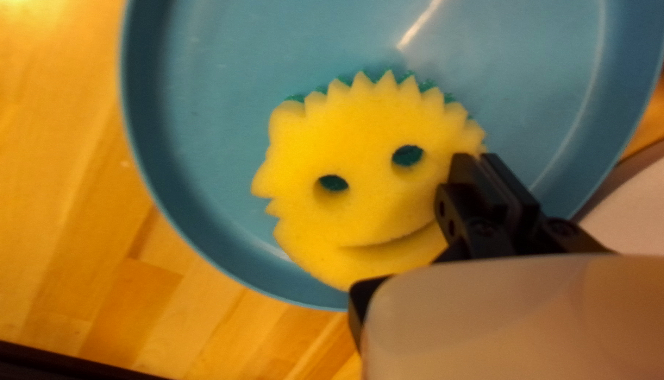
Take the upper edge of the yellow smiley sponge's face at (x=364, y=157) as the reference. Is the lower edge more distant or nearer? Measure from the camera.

more distant

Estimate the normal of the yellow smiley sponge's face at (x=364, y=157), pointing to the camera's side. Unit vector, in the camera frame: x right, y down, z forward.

[0.01, 0.40, -0.91]

